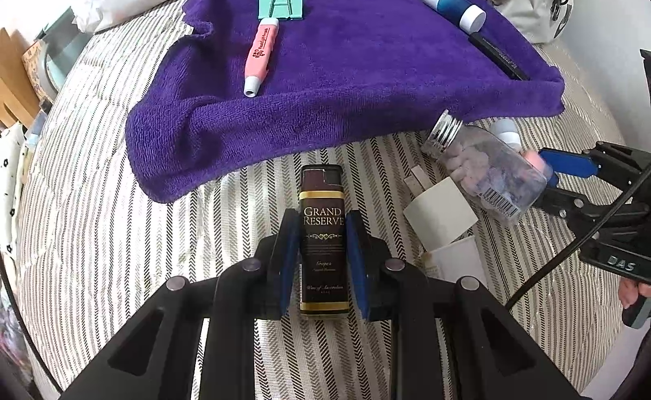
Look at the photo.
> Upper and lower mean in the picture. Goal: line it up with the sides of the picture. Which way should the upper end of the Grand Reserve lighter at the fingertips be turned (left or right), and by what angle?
turn it right by 2°
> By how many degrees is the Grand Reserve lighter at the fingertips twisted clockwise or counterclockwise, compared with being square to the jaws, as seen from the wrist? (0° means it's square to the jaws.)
counterclockwise by 3°
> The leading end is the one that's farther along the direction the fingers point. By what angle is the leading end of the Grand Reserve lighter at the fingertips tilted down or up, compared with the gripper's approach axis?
up by 47°
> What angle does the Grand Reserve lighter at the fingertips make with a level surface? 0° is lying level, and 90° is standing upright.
1°
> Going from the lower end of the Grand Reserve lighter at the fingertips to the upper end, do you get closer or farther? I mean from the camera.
farther
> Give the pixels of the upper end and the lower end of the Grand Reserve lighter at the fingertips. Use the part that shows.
(320, 164) and (325, 318)
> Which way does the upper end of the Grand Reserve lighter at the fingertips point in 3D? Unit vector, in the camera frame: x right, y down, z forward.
x=-0.04, y=-0.96, z=0.29
